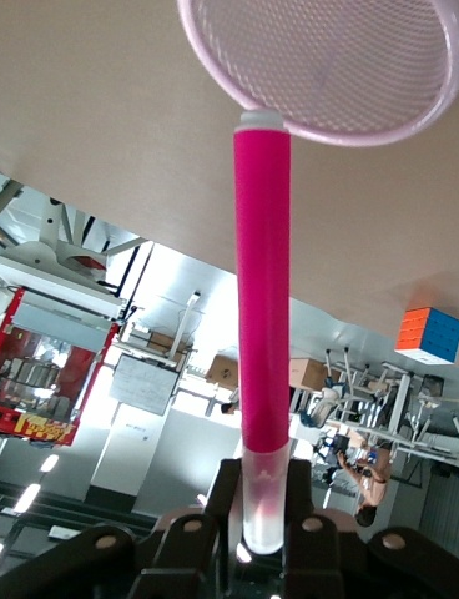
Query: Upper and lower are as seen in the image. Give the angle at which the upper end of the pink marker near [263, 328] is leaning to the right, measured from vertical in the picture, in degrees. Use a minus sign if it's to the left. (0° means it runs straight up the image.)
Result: -1
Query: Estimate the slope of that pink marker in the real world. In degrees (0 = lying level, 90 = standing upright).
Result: 55°.
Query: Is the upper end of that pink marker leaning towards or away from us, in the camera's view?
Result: Towards.
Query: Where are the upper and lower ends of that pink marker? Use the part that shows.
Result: [262, 113] and [265, 553]
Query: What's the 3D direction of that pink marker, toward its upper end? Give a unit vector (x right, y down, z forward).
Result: [-0.03, -0.95, -0.30]
